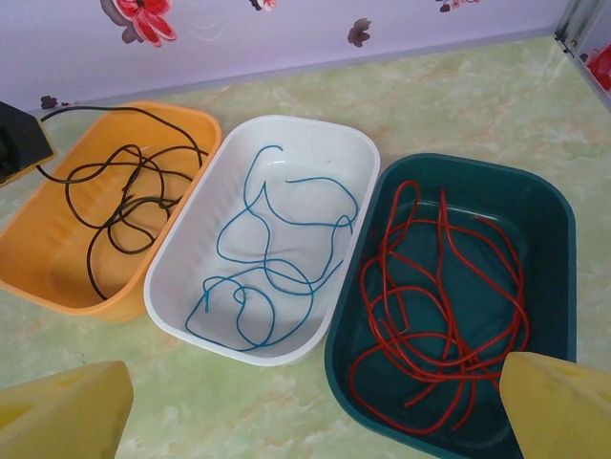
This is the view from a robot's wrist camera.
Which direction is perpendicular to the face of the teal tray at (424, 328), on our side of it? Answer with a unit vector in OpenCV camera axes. (-0.09, -0.53, -0.85)
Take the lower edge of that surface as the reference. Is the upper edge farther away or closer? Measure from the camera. farther away
